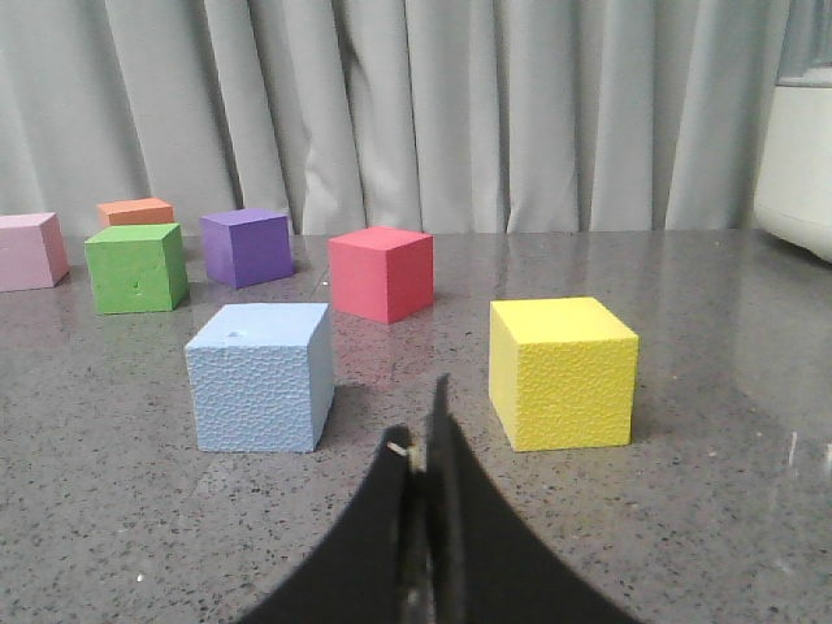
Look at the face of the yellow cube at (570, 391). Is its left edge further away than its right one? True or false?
False

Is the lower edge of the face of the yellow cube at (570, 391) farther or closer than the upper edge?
Farther

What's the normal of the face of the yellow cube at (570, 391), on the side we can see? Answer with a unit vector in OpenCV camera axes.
(0.09, 0.35, -0.93)

